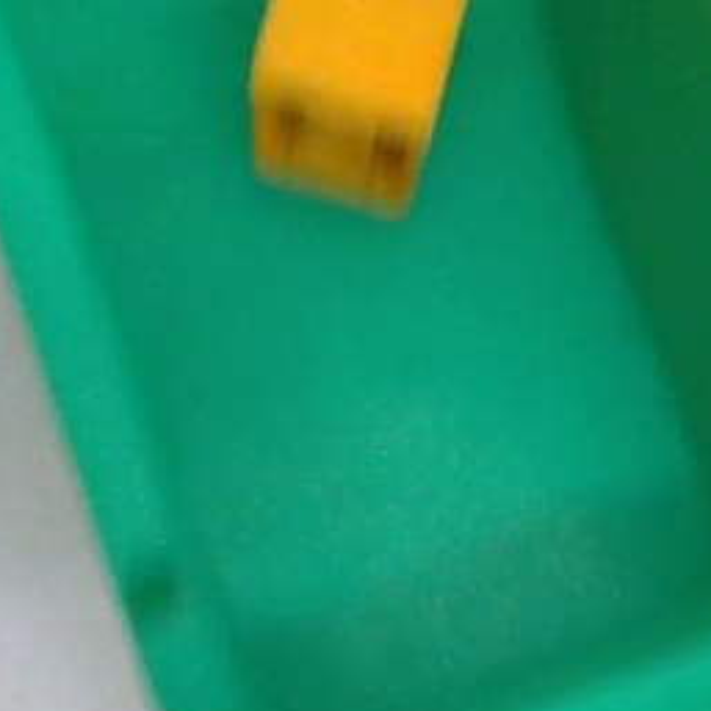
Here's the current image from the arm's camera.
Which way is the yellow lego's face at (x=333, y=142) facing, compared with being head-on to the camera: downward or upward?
Downward.
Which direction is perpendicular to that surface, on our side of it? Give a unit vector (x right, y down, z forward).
(-0.24, 0.91, -0.33)
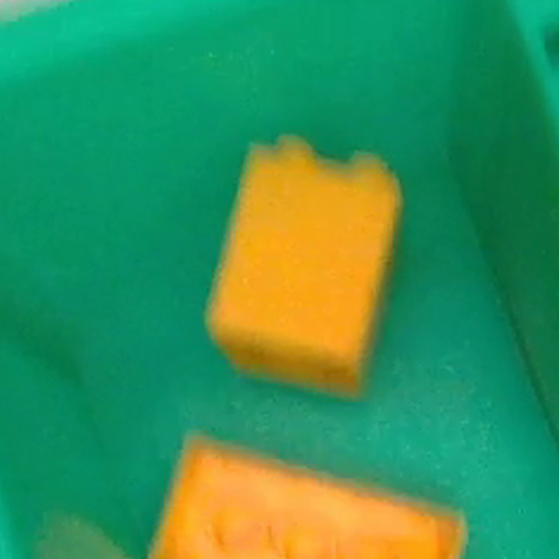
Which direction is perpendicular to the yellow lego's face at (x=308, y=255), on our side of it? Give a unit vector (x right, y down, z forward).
(-0.06, -0.32, -0.95)
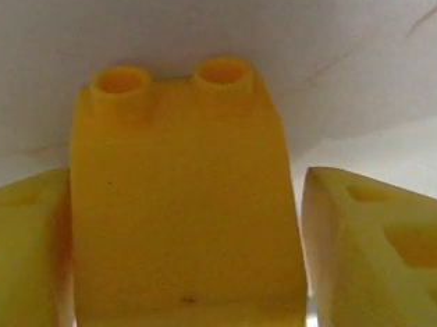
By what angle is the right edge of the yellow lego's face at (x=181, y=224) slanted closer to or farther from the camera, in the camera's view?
3 degrees farther from the camera.
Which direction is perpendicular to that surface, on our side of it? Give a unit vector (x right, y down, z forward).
(0.11, -0.11, -0.99)
